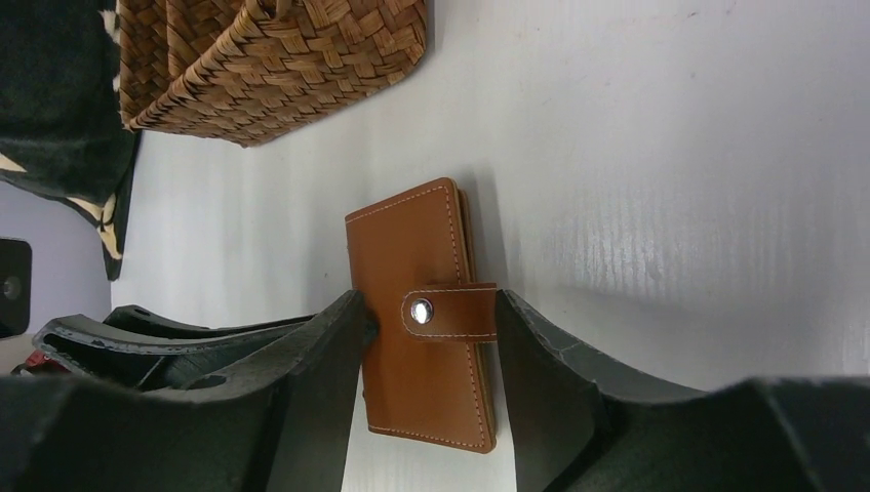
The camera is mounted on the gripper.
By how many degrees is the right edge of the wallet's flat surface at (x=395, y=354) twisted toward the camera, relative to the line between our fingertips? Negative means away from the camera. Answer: 43
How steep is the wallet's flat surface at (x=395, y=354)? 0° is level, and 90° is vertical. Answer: 1 deg
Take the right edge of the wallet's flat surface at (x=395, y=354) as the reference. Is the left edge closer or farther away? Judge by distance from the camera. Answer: farther away
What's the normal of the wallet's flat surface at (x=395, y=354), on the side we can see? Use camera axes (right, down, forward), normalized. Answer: [-0.68, 0.01, -0.74]
